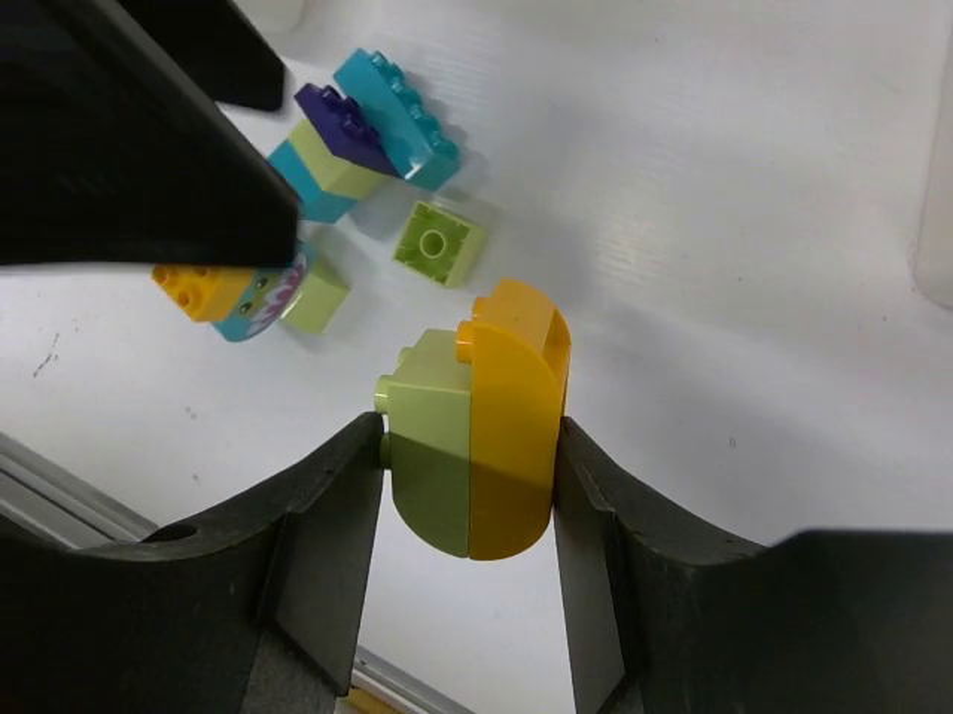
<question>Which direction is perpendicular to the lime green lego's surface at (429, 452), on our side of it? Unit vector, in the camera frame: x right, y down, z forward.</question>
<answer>(-0.24, 0.38, -0.90)</answer>
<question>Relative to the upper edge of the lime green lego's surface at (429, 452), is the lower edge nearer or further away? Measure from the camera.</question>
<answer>further away</answer>
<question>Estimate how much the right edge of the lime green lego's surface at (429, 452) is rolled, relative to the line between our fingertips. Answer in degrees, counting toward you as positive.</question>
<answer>12</answer>
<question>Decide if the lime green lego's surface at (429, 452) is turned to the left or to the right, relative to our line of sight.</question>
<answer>left</answer>
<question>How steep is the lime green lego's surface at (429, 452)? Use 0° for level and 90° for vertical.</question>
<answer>16 degrees</answer>
